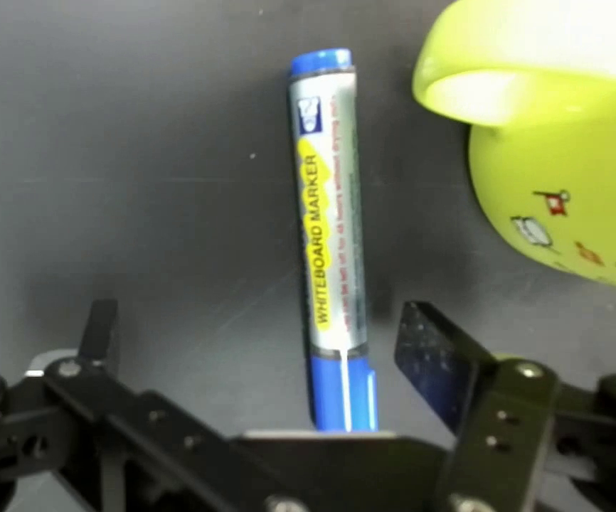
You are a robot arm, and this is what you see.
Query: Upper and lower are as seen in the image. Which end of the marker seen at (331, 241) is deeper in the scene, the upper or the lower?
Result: Lower
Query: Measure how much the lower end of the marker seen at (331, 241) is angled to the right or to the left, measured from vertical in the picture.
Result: 5 deg right
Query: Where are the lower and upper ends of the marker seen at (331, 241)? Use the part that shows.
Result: (347, 431) and (316, 51)
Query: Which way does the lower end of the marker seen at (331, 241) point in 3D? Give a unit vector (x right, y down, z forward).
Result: (0.09, 0.97, 0.24)
